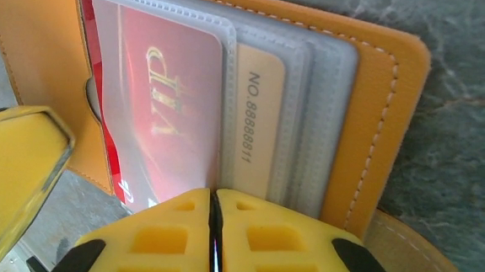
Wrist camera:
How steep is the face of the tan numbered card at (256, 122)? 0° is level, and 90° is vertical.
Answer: 5°
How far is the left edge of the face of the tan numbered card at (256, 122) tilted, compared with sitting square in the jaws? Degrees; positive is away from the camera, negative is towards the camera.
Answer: 34
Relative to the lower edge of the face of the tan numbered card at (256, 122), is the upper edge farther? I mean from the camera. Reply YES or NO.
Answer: NO
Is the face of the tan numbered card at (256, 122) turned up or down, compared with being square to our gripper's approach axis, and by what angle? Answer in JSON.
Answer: {"direction": "none", "degrees": 0}
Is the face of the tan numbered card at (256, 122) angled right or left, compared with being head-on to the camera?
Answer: left
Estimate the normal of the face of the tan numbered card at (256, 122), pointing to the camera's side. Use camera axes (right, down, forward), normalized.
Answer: (-0.51, 0.49, -0.70)
